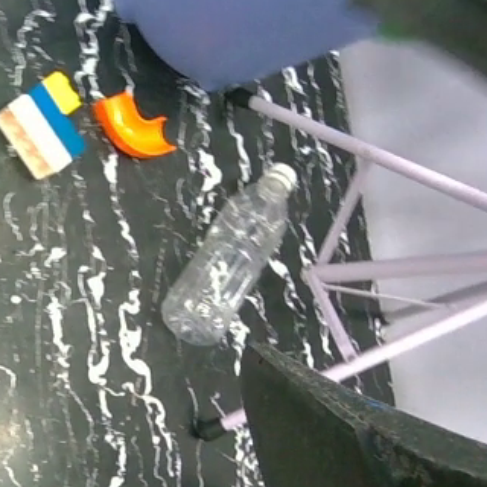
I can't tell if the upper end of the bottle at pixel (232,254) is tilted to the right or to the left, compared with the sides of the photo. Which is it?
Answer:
Right
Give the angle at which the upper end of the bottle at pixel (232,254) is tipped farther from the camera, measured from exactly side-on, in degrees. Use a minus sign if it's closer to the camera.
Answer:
36
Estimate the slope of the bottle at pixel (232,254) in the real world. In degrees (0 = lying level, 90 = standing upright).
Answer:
2°
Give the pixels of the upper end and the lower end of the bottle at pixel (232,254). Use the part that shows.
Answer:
(285,164) and (181,339)
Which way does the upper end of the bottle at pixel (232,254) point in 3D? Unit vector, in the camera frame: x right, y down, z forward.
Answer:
x=0.39, y=-0.70, z=0.60
